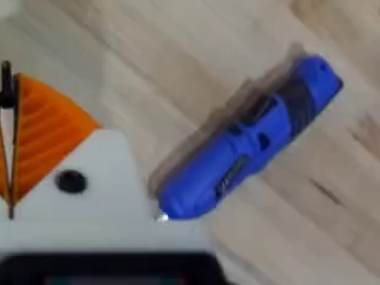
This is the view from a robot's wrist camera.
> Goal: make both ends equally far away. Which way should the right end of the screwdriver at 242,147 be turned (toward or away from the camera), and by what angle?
turn it 6 deg toward the camera
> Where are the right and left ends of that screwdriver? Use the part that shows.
335,67 and 159,220
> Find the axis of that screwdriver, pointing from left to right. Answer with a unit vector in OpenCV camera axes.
(0.72, -0.69, 0.04)
